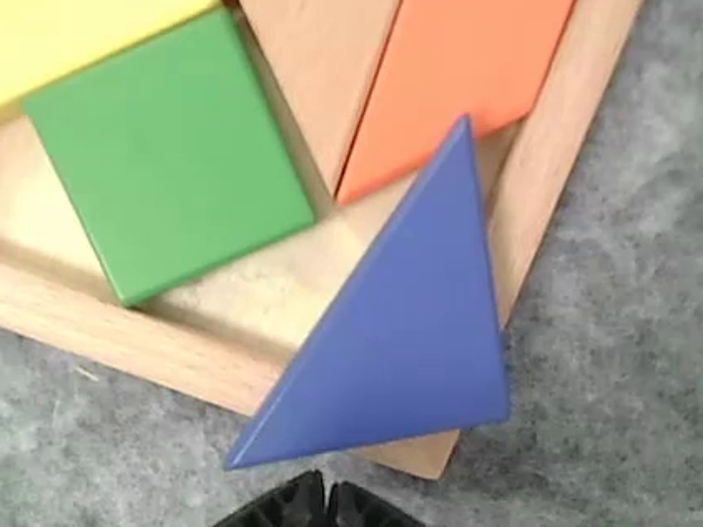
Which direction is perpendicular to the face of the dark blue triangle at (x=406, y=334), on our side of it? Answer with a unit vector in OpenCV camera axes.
(0.04, -0.05, -1.00)
